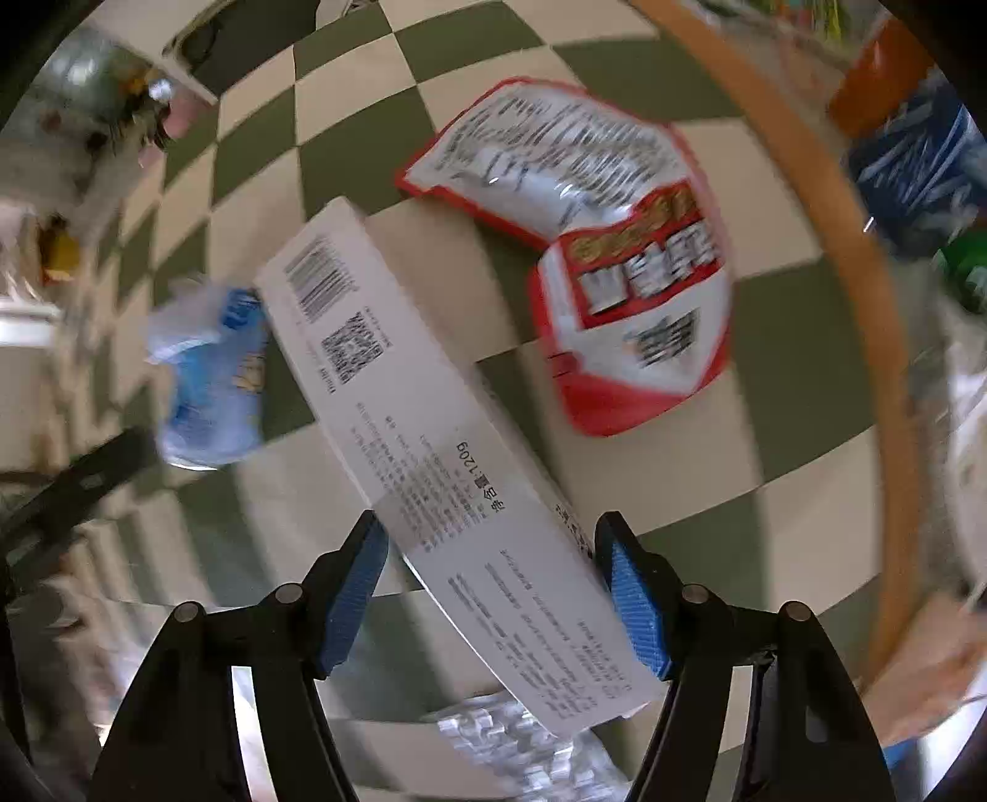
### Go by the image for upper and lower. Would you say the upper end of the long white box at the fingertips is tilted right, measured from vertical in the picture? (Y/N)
N

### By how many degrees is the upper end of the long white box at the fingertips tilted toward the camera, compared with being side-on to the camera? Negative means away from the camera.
-8

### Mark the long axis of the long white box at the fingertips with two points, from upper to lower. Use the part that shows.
(x=294, y=221) and (x=624, y=724)

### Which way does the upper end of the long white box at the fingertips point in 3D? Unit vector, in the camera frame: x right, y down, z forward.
(-0.56, -0.81, 0.18)

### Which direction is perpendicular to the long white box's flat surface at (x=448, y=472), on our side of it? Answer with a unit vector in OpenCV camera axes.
(-0.20, -0.08, -0.98)

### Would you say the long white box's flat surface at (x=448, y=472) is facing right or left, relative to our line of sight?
Left

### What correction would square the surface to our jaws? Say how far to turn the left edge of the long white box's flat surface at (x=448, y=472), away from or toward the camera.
Turn it 12 degrees toward the camera

